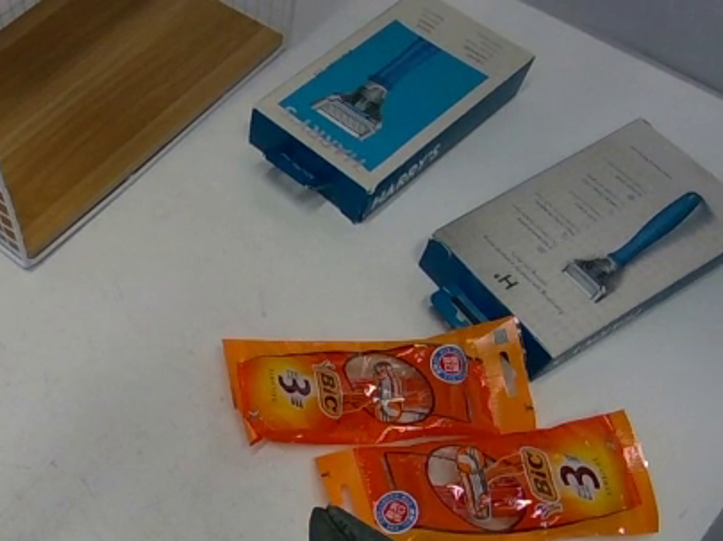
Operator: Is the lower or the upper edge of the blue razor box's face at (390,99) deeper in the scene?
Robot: the upper edge
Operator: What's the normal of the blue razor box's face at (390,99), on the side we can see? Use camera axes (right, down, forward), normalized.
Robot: (0.21, -0.59, -0.78)
